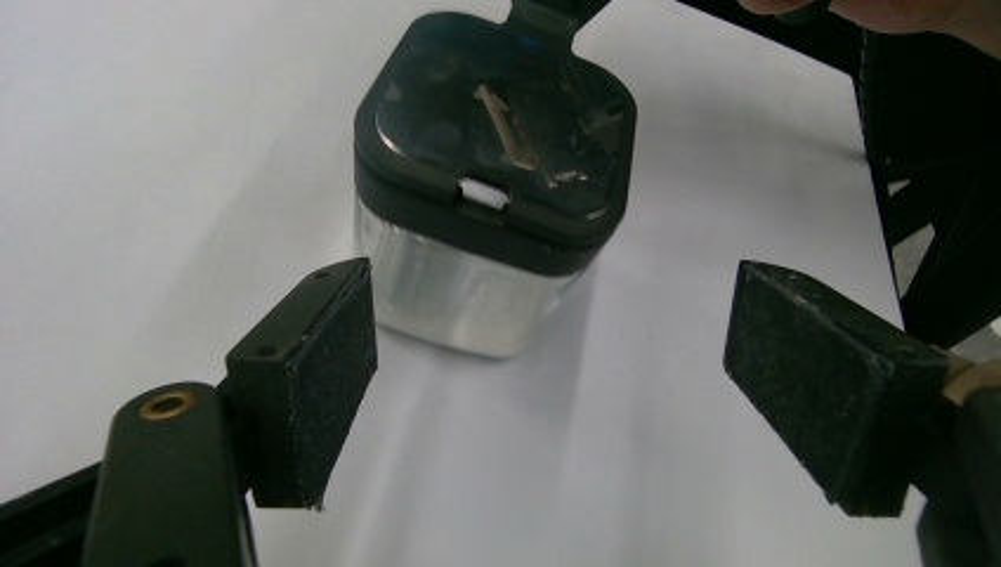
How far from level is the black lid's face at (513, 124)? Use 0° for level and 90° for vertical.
2 degrees
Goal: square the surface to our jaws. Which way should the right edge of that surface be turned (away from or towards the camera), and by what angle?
turn it towards the camera by 13 degrees
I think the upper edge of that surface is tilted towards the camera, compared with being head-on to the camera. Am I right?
no
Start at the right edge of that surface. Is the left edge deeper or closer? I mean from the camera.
closer
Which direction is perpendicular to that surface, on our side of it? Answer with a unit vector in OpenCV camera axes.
x=0.23, y=-0.47, z=-0.86
